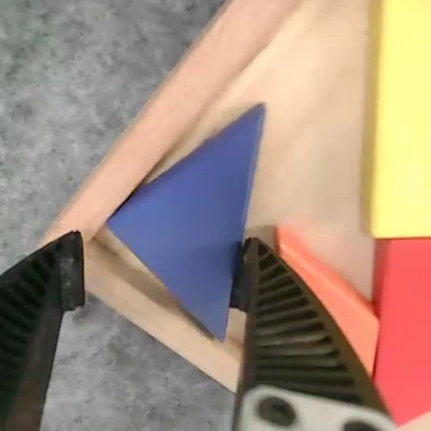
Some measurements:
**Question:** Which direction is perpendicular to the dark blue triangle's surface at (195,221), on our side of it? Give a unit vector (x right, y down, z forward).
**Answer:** (-0.01, 0.45, -0.89)

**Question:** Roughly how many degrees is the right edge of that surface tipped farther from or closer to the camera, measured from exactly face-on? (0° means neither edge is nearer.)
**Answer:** 3 degrees closer to the camera

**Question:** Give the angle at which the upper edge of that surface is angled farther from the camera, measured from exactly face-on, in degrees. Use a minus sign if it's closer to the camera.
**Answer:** -28

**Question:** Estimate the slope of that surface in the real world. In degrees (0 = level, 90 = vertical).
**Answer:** 5 degrees

